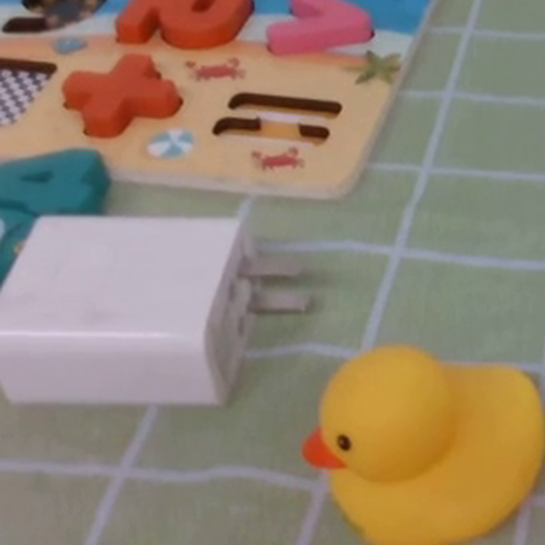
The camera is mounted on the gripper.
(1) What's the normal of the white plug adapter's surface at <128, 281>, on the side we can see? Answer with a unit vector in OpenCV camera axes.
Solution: x=-0.14, y=-0.69, z=-0.72
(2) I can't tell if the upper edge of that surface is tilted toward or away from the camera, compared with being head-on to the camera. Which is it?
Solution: away
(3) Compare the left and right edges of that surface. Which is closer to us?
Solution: right
